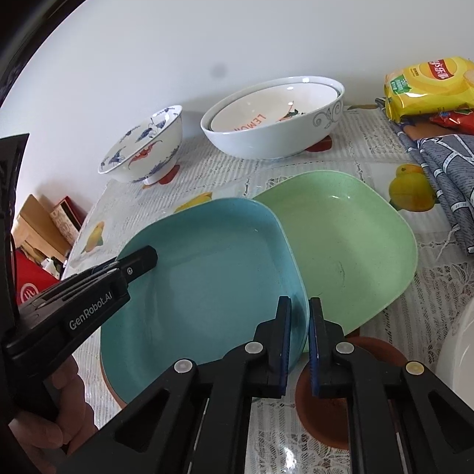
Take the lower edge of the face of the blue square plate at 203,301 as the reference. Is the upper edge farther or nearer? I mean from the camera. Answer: farther
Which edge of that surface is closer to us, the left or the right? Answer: the right edge
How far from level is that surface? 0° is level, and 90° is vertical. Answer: 5 deg
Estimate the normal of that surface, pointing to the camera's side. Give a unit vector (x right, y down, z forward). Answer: x=-0.31, y=-0.54, z=-0.78
